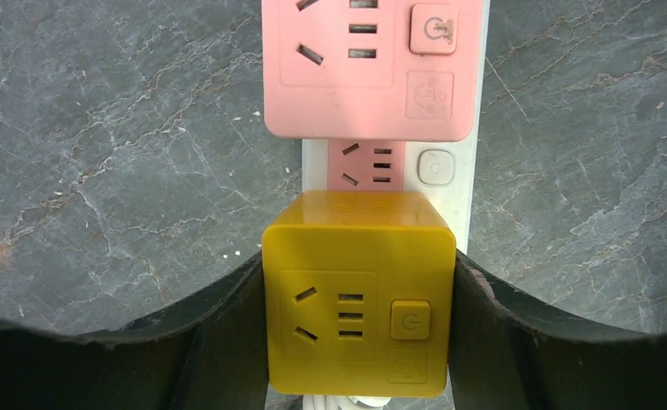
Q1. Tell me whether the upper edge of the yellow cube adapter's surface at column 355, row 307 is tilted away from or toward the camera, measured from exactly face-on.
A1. Toward the camera

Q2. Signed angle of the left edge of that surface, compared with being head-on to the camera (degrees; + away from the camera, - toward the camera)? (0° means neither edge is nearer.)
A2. 4

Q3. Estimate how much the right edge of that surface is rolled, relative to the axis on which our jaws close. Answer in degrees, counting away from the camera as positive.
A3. -2

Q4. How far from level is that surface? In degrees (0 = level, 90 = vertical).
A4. 2°

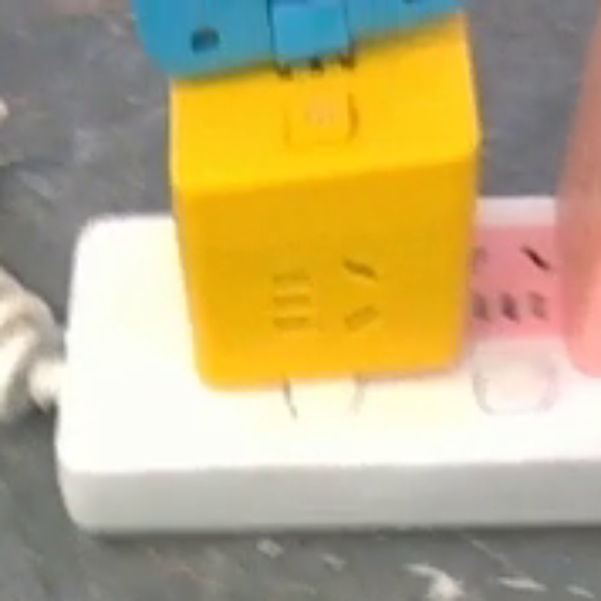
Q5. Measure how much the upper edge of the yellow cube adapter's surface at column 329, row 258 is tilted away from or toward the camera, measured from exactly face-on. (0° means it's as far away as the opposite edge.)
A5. 44° toward the camera

